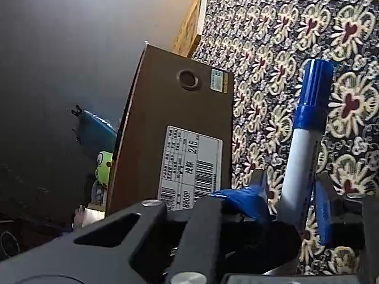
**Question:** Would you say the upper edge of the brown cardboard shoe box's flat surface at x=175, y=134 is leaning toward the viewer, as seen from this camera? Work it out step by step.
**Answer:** Normal (right, down, forward): [0.29, -0.41, -0.86]
Result: nope

